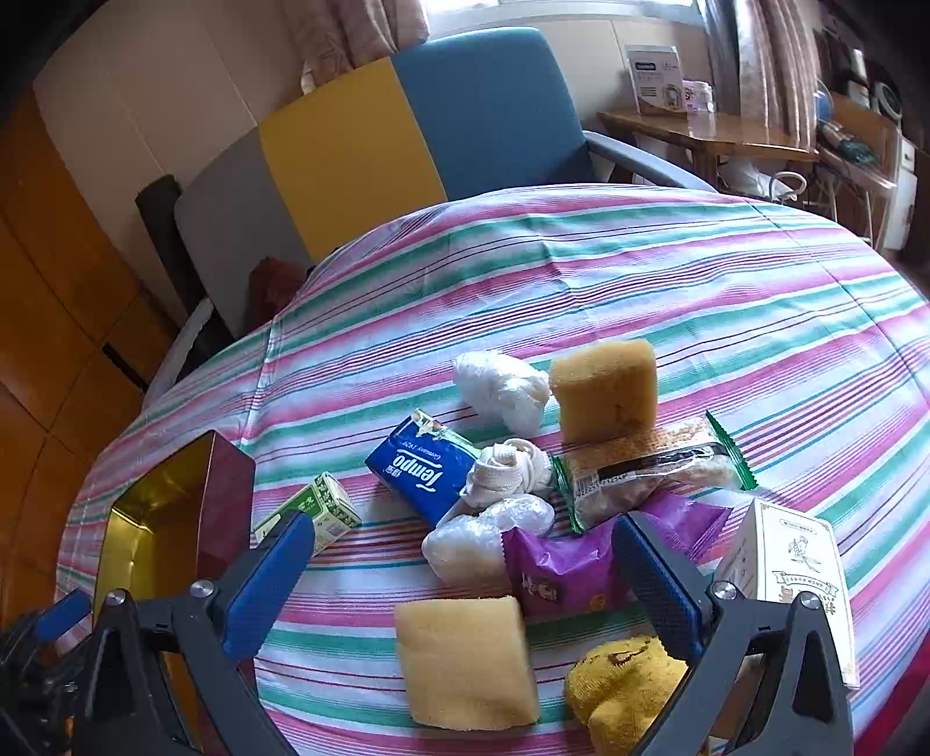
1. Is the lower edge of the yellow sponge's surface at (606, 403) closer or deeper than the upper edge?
Deeper.
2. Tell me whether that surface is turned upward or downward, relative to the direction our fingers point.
Downward.
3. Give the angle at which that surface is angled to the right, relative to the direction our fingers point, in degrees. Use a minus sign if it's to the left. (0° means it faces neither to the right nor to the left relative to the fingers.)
-6
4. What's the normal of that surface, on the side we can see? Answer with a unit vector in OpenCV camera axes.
(-0.09, 0.69, -0.72)
